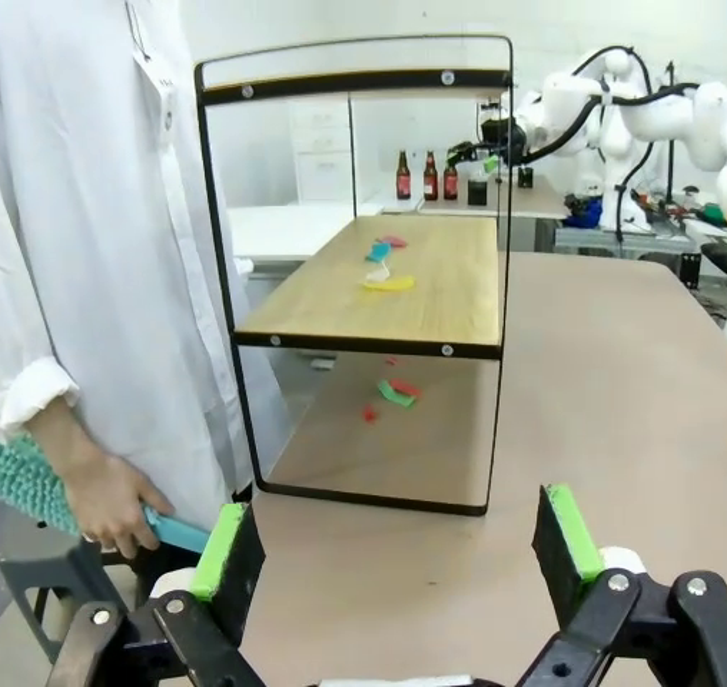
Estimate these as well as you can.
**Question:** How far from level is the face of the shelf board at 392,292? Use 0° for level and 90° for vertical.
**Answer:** 1°

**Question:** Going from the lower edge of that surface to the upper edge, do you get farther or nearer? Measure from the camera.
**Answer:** farther

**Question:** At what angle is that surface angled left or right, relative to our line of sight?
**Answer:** left by 4°

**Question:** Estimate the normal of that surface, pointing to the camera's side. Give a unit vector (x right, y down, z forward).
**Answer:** (-0.05, -0.89, -0.45)

